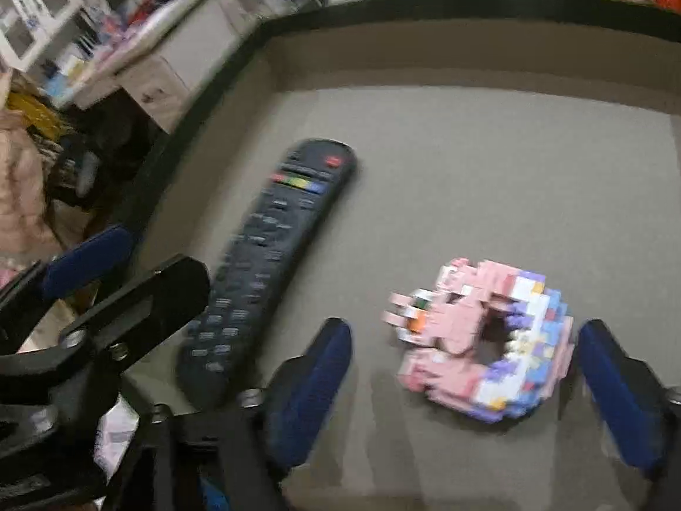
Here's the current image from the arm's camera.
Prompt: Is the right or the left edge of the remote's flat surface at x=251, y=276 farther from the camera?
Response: The left edge

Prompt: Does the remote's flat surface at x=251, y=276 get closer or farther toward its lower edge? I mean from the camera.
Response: Closer

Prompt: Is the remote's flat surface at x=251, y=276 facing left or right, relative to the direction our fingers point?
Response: Left

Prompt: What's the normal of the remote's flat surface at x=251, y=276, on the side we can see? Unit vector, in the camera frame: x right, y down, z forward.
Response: [-0.39, -0.43, -0.81]

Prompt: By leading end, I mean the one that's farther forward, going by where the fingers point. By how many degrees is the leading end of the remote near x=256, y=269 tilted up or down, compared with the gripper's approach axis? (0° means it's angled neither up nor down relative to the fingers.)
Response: 49° up

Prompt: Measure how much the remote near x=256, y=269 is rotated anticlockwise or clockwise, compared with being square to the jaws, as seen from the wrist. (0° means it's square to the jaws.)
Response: 25° clockwise

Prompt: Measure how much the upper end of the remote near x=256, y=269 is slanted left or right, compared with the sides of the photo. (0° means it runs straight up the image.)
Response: 27° right

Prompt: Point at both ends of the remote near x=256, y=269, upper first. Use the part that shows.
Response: x=334, y=137 and x=198, y=409

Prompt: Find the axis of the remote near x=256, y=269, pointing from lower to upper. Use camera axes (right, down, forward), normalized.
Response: [0.44, -0.87, 0.23]

